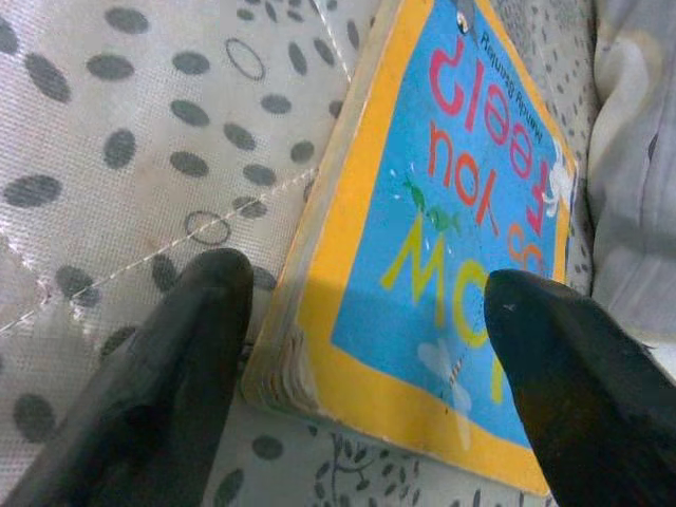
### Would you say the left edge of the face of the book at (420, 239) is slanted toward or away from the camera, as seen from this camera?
Toward

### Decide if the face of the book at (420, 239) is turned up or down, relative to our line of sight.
Up

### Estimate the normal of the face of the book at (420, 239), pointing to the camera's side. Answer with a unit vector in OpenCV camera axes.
[0.68, -0.12, -0.72]

